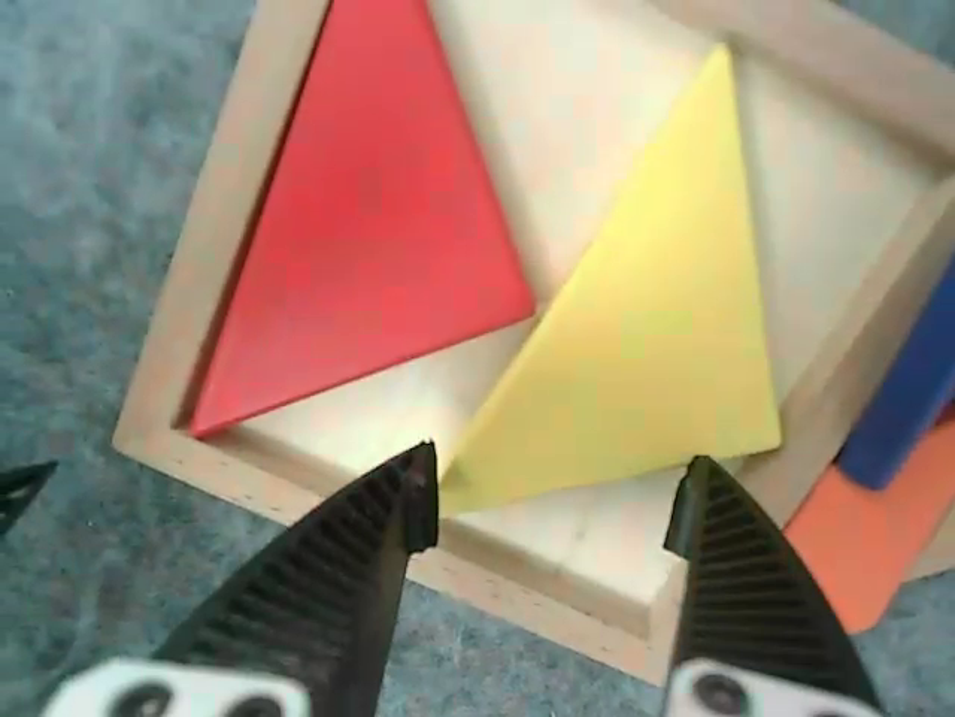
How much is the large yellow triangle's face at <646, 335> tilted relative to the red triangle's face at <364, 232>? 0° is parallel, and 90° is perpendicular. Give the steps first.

Normal (right, down, forward): x=-0.06, y=0.27, z=-0.96
Other normal: x=-0.08, y=0.26, z=-0.96
Result: 1 deg

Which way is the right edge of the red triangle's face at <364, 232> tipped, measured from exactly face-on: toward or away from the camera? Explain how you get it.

Normal (right, down, forward): x=-0.08, y=0.26, z=-0.96
Result: toward

